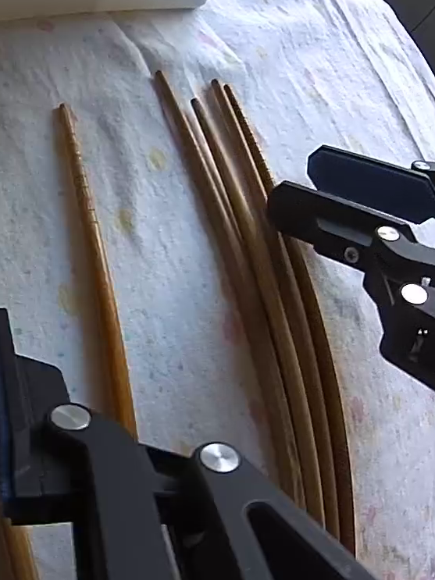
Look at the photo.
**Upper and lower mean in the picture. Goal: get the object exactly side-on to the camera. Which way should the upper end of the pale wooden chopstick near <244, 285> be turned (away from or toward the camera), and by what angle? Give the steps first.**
Ends: upper <157, 71>; lower <293, 508>
Axis, lower to upper (right, down, forward): [-0.33, -0.94, 0.03]
Result: turn it 1 deg toward the camera

